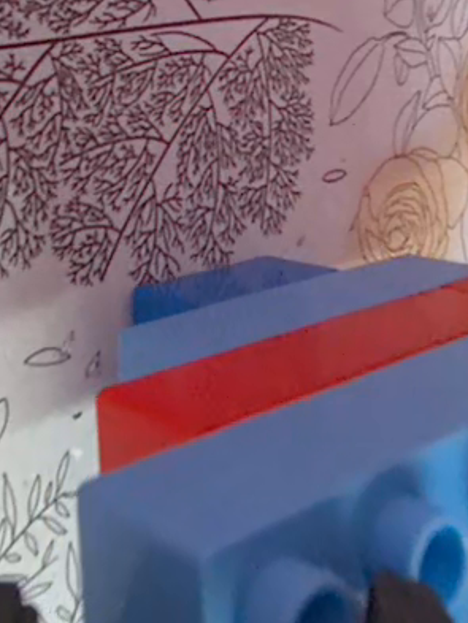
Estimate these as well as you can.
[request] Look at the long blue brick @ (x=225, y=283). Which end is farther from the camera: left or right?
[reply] The right end.
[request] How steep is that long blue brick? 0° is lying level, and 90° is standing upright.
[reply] 3 degrees.
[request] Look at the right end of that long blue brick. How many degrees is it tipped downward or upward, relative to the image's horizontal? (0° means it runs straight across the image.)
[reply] 14 degrees upward.
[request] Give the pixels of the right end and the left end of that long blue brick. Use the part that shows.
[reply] (x=322, y=259) and (x=128, y=308)
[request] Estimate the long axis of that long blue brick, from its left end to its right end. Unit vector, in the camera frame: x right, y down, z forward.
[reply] x=0.82, y=-0.20, z=0.53
